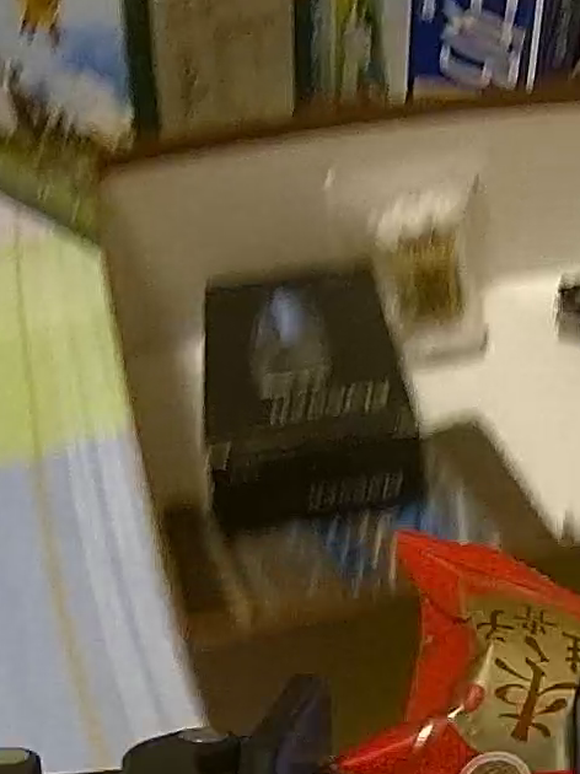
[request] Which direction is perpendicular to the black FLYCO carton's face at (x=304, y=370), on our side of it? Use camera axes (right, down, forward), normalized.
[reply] (-0.11, -0.80, -0.58)
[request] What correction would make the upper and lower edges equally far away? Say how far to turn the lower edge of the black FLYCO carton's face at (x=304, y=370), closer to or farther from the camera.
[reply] Turn it 55 degrees farther from the camera.
